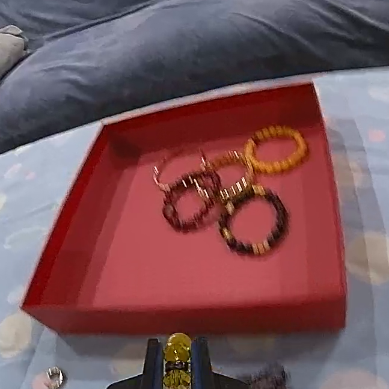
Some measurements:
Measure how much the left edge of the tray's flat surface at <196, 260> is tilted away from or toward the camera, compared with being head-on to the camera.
23 deg away.

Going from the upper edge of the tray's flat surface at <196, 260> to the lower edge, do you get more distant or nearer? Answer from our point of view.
Nearer.

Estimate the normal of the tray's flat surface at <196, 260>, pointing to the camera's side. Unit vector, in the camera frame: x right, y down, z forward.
(-0.34, -0.67, -0.66)

